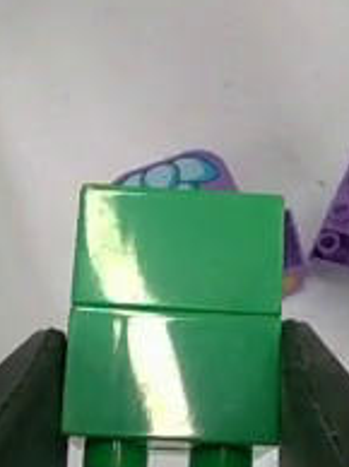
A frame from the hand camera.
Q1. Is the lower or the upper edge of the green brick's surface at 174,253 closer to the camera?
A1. Lower

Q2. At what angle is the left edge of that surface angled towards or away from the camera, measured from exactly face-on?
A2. 1° away

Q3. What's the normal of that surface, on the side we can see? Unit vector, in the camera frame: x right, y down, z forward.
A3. [-0.01, -0.30, -0.95]

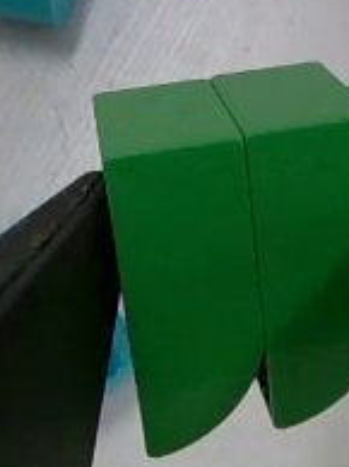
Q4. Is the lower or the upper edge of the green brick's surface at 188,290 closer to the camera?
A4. Upper

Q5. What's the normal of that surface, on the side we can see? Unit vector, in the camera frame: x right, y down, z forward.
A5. [0.09, 0.43, -0.90]

